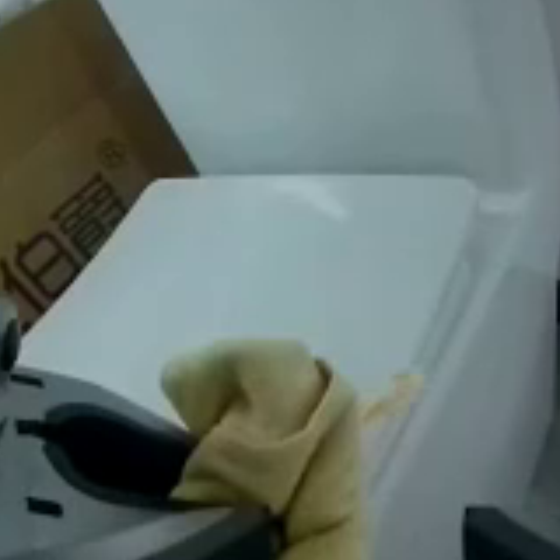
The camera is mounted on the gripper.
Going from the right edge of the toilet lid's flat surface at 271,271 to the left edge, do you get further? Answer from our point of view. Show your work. Normal (right, down, forward): [-0.50, -0.60, -0.63]
Result: Yes
